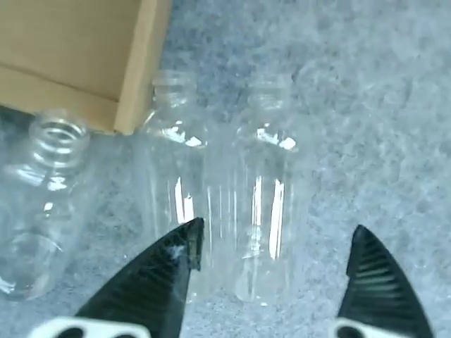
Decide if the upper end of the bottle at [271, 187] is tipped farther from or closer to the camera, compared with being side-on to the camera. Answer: closer to the camera
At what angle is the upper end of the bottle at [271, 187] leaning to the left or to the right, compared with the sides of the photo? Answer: to the right by 2°
